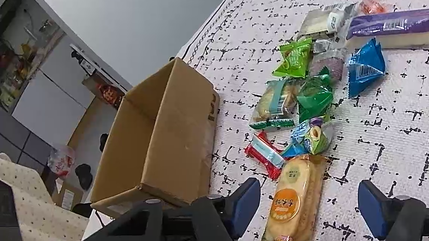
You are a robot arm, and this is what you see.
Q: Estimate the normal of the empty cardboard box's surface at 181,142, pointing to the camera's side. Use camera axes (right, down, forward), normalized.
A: (0.70, -0.36, -0.62)
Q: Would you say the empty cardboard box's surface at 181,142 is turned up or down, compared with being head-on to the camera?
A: Up
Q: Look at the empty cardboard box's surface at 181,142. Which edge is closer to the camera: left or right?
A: Left
